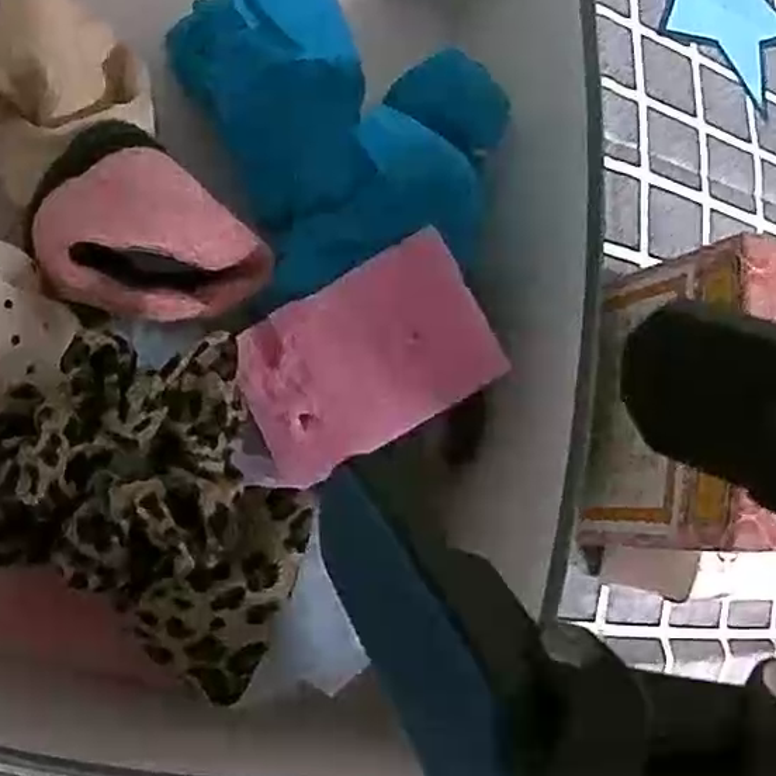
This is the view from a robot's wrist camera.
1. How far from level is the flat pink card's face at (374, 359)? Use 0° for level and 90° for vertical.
12°
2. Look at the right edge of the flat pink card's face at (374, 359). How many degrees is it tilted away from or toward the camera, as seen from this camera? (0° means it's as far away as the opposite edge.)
Away from the camera by 14°
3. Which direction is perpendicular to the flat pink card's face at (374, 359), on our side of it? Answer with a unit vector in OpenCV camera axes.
x=0.26, y=0.06, z=-0.96
